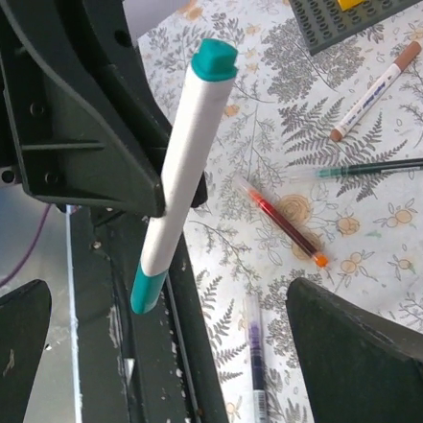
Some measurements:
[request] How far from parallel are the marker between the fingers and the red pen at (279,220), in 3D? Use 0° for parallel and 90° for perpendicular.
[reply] 81 degrees.
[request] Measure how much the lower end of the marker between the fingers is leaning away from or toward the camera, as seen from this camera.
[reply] 43 degrees away from the camera.
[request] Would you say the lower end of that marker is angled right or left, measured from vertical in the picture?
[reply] Left.
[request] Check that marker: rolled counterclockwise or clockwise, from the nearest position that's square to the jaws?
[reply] Clockwise.
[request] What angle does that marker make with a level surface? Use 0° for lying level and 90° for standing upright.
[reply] 45 degrees.
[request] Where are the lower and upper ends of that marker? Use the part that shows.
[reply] (140,313) and (221,41)
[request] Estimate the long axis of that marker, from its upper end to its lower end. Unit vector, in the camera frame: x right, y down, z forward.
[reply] x=-0.28, y=0.71, z=0.65
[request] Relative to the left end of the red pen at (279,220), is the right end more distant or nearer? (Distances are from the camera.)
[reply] Nearer.
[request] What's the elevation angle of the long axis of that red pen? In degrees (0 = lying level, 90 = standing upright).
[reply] 0 degrees.
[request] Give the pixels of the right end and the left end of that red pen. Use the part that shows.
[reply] (326,265) and (234,176)
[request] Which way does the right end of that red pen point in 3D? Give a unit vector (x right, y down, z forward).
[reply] x=0.49, y=0.57, z=-0.66
